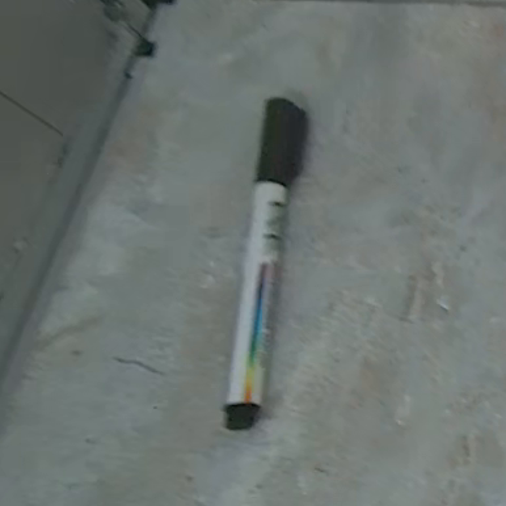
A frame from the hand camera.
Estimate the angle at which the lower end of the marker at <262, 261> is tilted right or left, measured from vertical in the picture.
Left by 9°.
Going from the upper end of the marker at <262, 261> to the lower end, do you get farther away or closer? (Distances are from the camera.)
Closer.
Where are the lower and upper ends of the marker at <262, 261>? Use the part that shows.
<236, 430> and <287, 99>
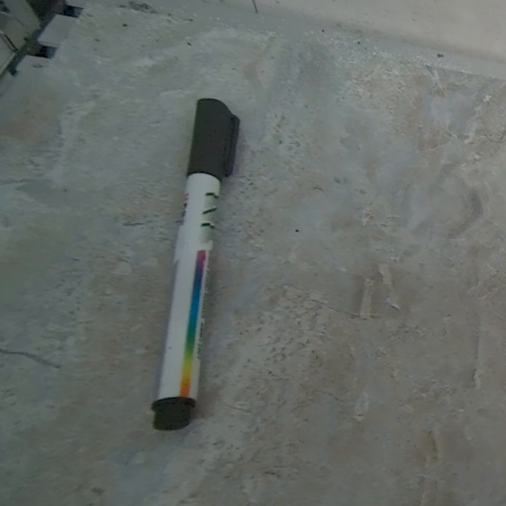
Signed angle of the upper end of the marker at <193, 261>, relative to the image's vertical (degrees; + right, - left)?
8
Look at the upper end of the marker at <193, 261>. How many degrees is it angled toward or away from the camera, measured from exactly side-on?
Away by 35°.
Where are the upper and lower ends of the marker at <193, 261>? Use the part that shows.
<215, 99> and <171, 429>
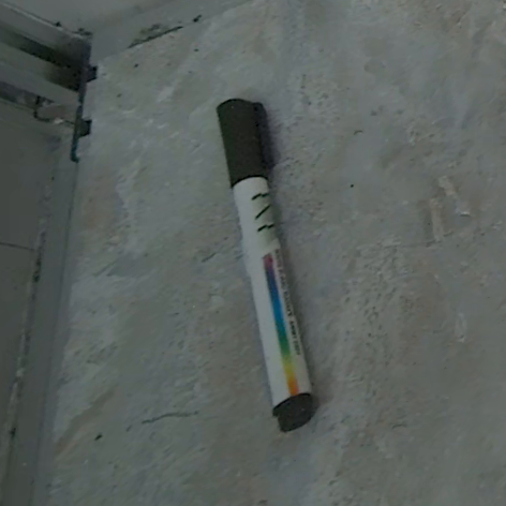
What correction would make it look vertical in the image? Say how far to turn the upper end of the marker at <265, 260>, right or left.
Turn it right by 10°.
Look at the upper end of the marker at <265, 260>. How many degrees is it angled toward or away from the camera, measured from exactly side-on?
Away by 32°.
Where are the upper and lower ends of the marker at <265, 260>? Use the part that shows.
<236, 98> and <296, 428>
